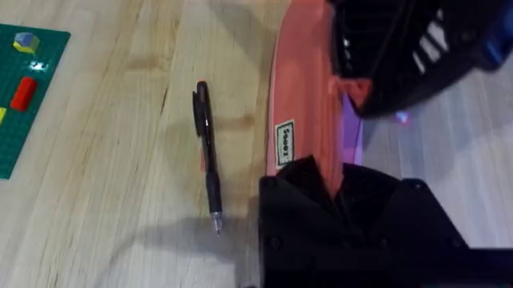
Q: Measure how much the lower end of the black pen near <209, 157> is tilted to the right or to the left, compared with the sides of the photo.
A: right by 8°
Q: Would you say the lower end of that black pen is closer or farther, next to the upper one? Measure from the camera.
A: closer
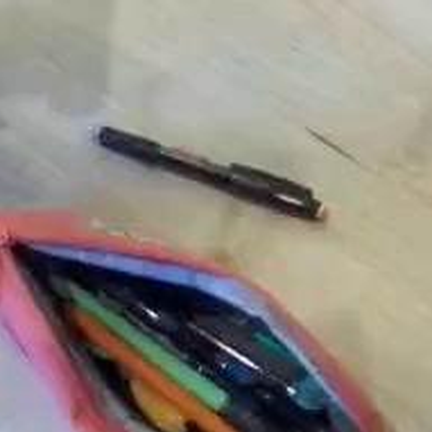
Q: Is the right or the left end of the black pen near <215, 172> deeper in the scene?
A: left
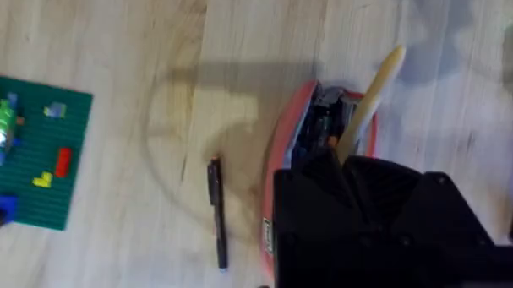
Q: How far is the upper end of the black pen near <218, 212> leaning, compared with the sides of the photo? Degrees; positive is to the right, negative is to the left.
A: -6
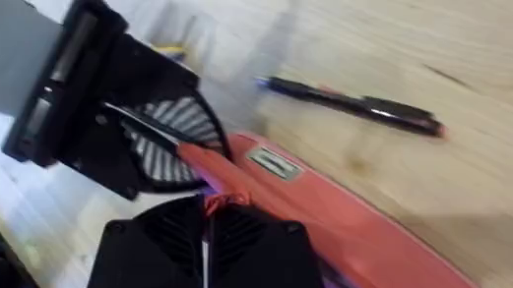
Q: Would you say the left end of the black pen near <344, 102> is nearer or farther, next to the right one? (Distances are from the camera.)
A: farther
